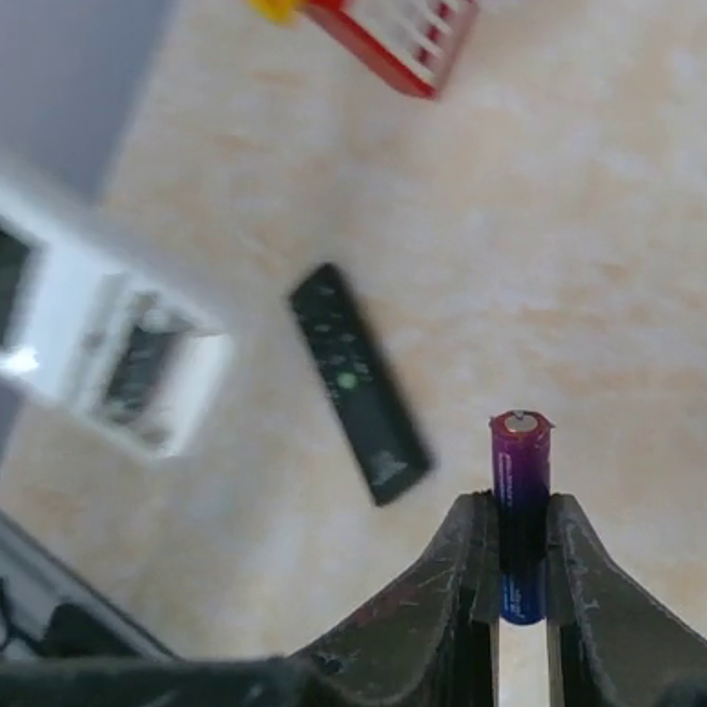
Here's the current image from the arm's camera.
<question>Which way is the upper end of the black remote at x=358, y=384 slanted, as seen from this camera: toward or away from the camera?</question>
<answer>Away</answer>
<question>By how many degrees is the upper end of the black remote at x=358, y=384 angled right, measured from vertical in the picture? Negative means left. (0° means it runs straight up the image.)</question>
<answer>-24</answer>
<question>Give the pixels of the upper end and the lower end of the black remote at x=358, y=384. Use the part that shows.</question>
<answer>x=308, y=270 and x=406, y=494</answer>
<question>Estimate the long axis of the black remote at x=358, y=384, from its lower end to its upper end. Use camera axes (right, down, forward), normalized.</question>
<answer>[-0.33, -0.77, 0.55]</answer>
